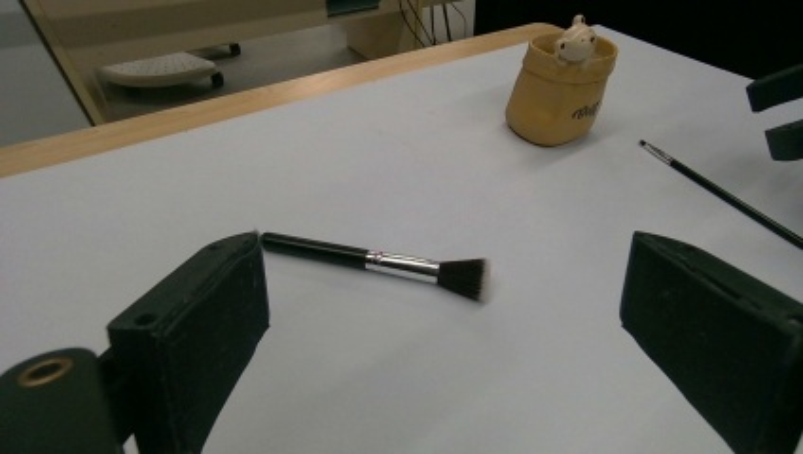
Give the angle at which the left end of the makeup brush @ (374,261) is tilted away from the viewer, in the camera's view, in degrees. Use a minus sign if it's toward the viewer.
13

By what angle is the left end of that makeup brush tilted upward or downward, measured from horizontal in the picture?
Up by 11°

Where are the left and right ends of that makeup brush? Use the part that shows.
(261,239) and (486,282)

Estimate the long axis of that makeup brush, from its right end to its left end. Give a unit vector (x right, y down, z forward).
[-0.97, -0.17, 0.16]

